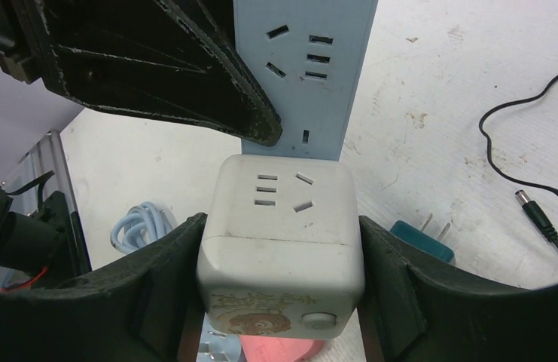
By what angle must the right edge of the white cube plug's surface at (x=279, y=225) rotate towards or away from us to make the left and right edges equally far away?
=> turn it 3° towards us
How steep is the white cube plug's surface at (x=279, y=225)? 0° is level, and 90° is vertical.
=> 32°
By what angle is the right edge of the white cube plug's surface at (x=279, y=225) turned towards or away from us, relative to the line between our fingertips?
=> 4° away
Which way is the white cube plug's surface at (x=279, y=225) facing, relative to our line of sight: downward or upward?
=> up
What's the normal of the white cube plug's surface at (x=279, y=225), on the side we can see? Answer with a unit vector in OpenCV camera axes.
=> x=0.05, y=-0.65, z=-0.75
